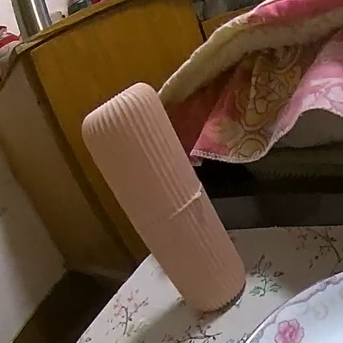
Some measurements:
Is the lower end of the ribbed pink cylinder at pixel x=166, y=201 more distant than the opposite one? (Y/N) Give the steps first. Ends: lower x=229, y=304; upper x=112, y=97
Axis, upper to lower (right, down, forward): (0.48, 0.84, 0.25)
Result: Y
